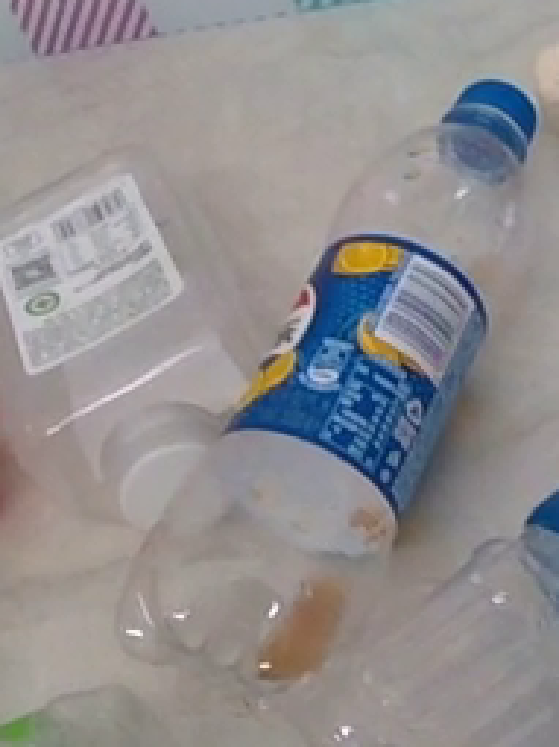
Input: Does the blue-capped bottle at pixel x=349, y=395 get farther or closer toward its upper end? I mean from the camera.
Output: farther
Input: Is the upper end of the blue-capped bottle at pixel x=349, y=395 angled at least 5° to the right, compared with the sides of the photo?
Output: yes
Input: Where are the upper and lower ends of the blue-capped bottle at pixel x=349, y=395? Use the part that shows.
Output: x=502, y=80 and x=205, y=691
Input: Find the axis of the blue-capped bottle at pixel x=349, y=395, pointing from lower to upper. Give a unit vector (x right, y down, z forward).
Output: [0.41, -0.77, 0.49]
